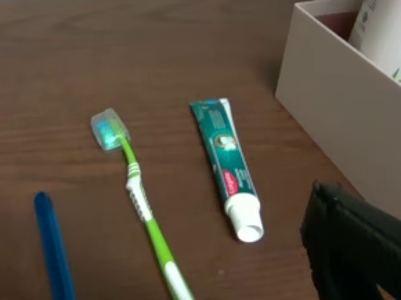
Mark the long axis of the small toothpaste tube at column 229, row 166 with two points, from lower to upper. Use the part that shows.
column 253, row 241 and column 207, row 98
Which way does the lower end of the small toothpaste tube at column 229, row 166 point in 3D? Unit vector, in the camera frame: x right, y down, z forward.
[0.16, 0.69, -0.71]
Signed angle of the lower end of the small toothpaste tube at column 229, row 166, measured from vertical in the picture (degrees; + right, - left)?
18
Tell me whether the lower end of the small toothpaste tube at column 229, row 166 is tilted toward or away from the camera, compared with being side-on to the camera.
toward the camera
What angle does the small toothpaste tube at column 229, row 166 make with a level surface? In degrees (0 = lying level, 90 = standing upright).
0 degrees
